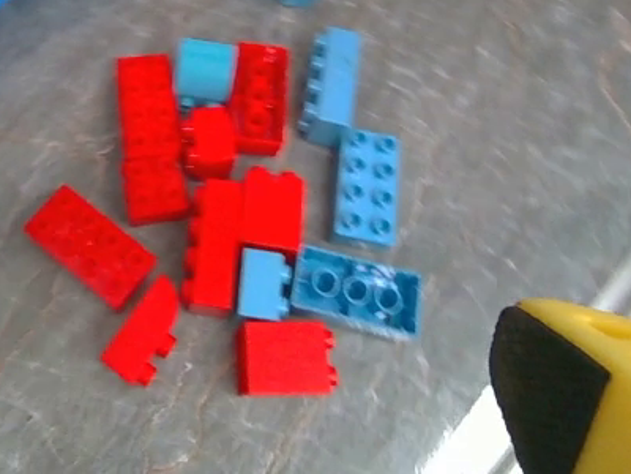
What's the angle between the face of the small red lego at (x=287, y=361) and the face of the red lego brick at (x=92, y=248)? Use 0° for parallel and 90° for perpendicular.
1°.

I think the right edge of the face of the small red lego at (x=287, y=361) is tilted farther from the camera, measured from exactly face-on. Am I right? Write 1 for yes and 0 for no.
1

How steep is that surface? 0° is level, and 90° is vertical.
0°.

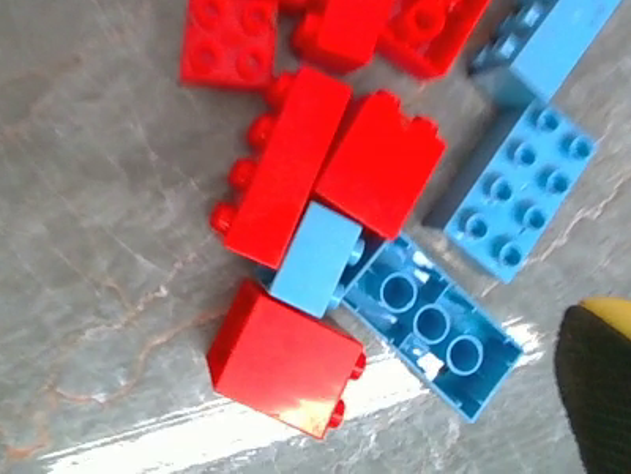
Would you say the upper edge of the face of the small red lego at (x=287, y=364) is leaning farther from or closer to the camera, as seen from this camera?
Closer.

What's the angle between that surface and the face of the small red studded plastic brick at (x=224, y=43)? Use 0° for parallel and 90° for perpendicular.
4°.

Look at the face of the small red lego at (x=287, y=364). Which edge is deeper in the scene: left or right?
Right.

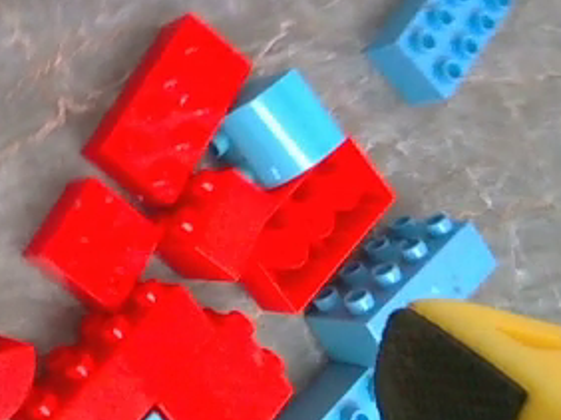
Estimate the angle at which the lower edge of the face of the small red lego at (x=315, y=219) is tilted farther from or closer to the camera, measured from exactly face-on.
4° closer.

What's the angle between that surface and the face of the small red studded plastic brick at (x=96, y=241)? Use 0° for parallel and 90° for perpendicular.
4°.

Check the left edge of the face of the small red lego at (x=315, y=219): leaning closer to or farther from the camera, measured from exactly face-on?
Closer.

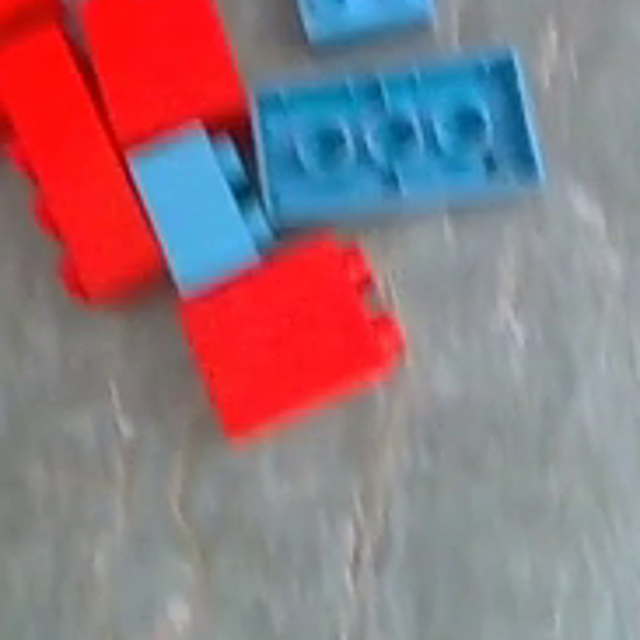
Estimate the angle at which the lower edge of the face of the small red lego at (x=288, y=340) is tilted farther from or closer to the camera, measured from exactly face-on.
4° closer.

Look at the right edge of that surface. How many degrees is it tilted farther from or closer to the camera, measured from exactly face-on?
5° closer.

